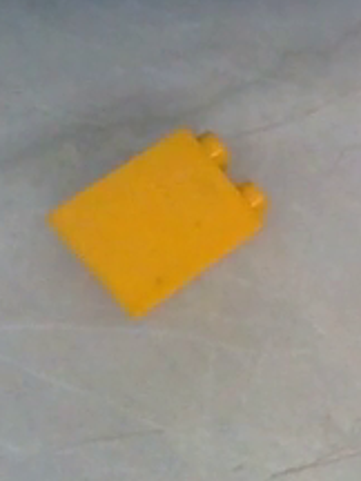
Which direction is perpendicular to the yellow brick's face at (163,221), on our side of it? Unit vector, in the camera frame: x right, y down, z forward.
[-0.04, -0.07, -1.00]

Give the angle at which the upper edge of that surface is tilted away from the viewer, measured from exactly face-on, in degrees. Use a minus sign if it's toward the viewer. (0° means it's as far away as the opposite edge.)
5

